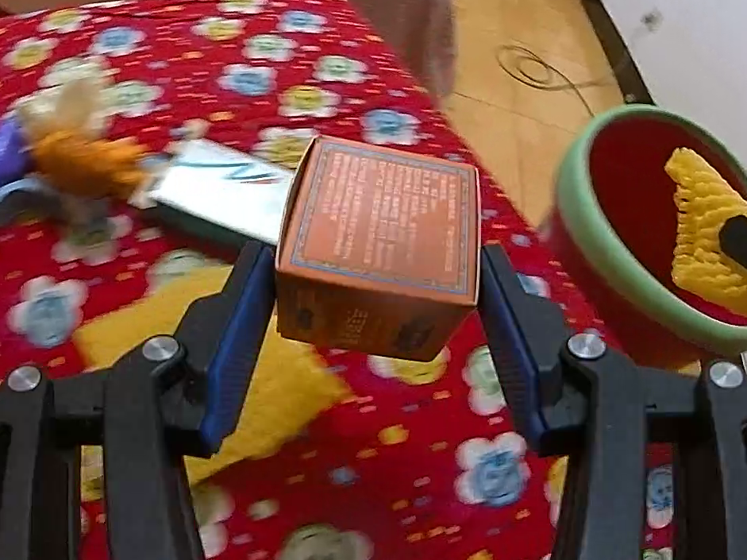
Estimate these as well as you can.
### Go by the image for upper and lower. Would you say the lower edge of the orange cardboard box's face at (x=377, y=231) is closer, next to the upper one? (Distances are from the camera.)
yes

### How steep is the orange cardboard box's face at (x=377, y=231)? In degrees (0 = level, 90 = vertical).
9°

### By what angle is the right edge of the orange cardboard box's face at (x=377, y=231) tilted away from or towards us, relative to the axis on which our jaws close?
7° away

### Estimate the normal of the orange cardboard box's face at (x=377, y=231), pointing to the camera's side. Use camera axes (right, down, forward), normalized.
[0.13, -0.41, -0.90]

